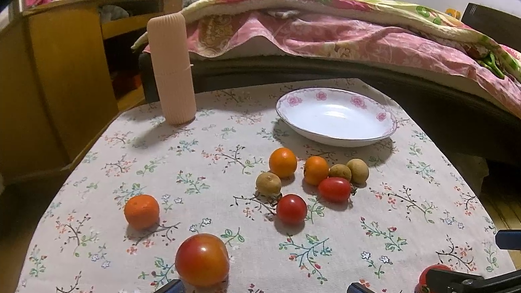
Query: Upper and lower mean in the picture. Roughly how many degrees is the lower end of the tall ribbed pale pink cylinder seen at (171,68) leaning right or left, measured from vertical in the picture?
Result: Right by 9°.
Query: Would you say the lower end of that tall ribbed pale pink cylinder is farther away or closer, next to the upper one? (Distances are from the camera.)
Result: Farther away.
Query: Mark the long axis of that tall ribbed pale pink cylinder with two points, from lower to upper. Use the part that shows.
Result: (181,124) and (163,13)
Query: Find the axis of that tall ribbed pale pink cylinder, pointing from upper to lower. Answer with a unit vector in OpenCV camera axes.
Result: (0.00, 0.83, 0.55)
